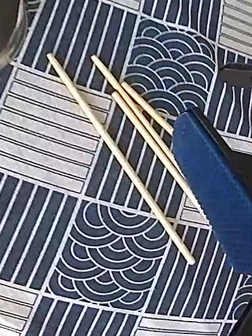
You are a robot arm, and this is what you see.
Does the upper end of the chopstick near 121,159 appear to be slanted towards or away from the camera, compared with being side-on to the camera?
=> towards
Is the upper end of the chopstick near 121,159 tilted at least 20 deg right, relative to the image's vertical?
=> no
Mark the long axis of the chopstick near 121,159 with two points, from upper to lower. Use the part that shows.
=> 48,53 and 193,263
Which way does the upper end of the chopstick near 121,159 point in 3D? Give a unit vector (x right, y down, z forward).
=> x=-0.56, y=-0.81, z=-0.16
